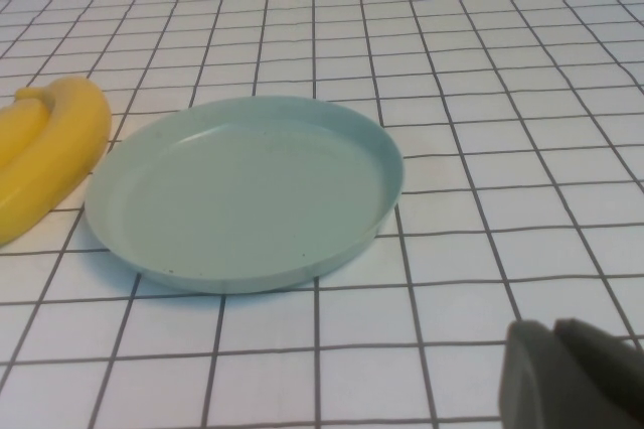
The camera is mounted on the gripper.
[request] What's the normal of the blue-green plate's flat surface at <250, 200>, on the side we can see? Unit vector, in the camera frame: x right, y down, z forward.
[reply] [-0.04, -0.79, -0.61]
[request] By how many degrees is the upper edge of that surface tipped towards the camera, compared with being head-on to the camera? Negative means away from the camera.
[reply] -54
